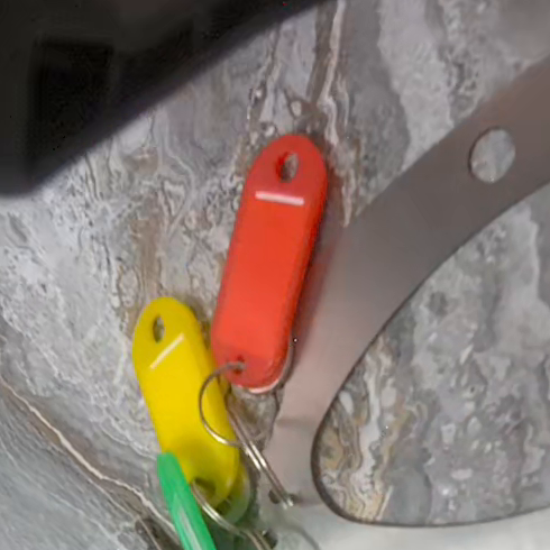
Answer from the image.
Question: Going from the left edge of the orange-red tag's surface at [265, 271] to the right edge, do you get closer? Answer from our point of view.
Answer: Yep.

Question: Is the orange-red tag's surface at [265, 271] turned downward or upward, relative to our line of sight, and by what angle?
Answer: 15 degrees upward.

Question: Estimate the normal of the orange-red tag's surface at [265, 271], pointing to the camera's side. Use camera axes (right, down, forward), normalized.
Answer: (-0.51, -0.22, -0.83)

